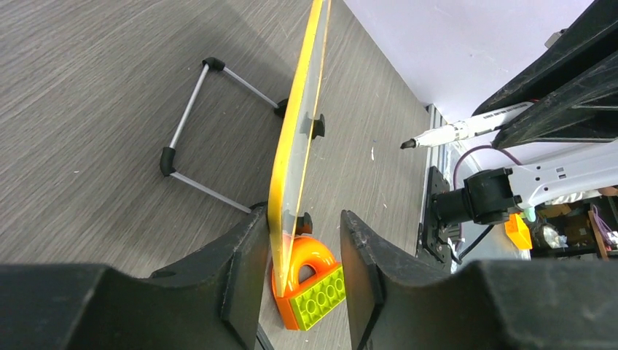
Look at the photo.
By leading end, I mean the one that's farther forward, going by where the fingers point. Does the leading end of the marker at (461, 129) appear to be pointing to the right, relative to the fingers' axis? yes
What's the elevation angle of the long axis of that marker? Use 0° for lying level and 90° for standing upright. 31°
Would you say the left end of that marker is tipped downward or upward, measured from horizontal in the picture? downward
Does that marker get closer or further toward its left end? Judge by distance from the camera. closer
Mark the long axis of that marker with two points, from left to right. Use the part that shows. (400, 148) and (534, 107)
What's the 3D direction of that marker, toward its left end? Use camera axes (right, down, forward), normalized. [-0.92, 0.28, -0.28]
